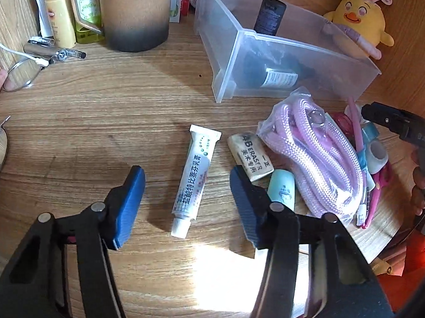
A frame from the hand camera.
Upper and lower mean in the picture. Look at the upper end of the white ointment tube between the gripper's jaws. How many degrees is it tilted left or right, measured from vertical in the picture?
15° right
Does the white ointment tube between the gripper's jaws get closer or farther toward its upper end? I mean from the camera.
Farther
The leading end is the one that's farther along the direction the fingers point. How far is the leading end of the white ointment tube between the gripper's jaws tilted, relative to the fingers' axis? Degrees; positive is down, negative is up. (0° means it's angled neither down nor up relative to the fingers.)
-39
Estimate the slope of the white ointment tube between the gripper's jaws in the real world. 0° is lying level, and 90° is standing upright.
2°
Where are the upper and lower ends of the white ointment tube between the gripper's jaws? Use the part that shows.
(x=206, y=128) and (x=178, y=237)
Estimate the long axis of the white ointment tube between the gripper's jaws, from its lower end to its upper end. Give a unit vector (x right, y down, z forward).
x=0.18, y=-0.88, z=0.44
